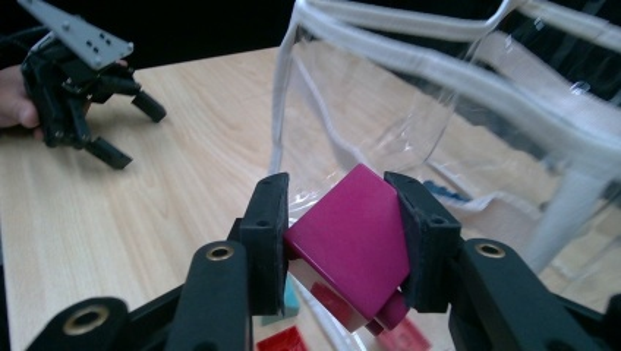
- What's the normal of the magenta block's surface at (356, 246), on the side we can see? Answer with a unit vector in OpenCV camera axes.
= [0.02, -0.45, -0.90]
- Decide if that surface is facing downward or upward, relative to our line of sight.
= Upward
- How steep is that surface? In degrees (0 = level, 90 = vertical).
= 21 degrees
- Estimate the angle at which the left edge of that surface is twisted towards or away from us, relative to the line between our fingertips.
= 0 degrees
